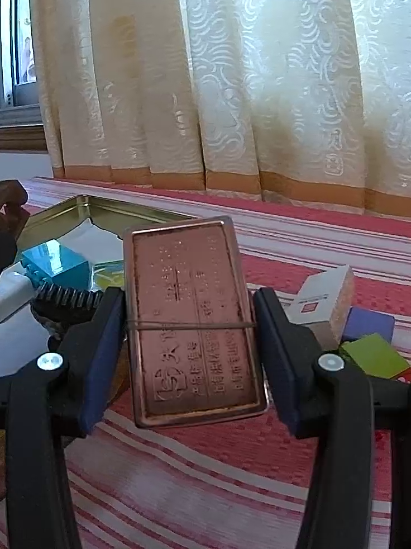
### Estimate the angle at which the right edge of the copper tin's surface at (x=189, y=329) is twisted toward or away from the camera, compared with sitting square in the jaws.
Toward the camera by 3 deg.

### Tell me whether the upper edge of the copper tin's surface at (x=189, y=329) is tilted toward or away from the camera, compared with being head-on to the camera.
Away from the camera.

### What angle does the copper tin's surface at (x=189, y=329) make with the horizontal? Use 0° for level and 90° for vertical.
31 deg.

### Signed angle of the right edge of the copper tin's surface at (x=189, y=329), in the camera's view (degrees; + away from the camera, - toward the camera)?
-3

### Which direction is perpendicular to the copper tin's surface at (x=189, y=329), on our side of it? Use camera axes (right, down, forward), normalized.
[-0.01, -0.44, -0.90]

